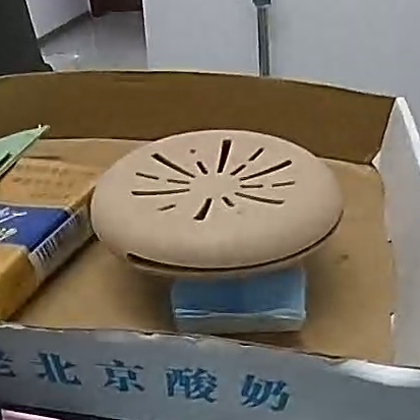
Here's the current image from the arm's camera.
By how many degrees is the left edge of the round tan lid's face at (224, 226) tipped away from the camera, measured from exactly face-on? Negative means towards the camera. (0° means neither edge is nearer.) 6
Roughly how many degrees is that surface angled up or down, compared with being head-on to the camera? Up by 55°.
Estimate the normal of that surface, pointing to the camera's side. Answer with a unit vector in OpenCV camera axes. x=-0.08, y=-0.83, z=-0.55
